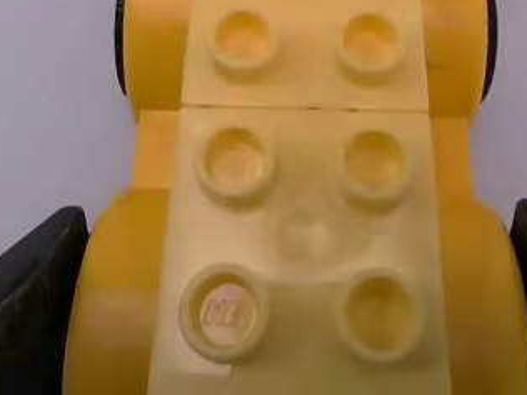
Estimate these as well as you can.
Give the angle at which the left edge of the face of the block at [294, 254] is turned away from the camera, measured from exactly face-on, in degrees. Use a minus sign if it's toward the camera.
3
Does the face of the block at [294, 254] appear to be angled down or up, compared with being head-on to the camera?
up
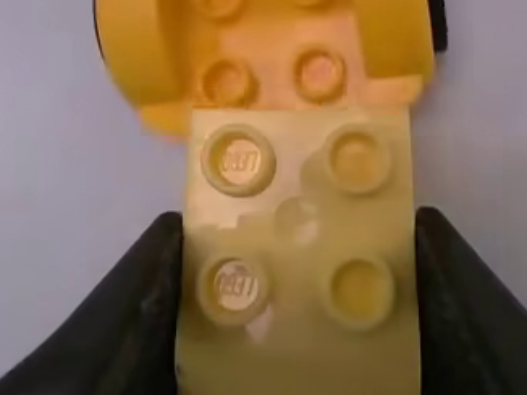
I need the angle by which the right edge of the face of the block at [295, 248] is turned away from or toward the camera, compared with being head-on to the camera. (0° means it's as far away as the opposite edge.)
5 deg toward
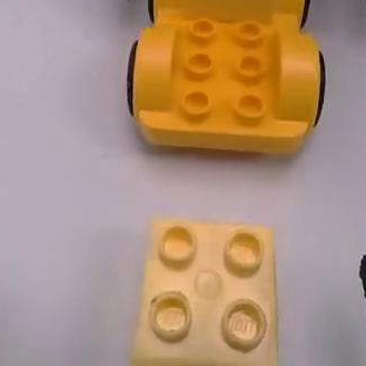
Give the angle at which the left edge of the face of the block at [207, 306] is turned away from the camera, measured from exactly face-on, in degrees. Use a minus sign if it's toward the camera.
-4
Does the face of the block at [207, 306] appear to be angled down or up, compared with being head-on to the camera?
up
